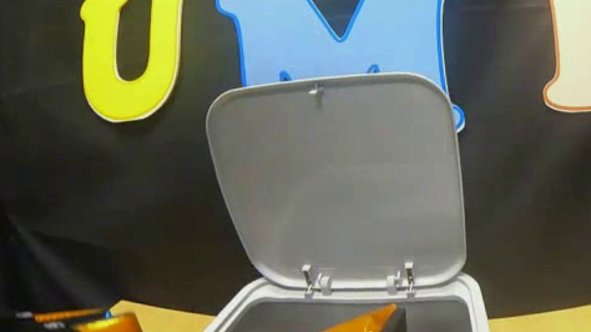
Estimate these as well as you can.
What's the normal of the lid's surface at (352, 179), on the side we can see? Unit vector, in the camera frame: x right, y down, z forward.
[-0.30, 0.35, -0.89]
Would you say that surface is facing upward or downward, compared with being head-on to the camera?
downward
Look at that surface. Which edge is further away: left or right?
the left edge
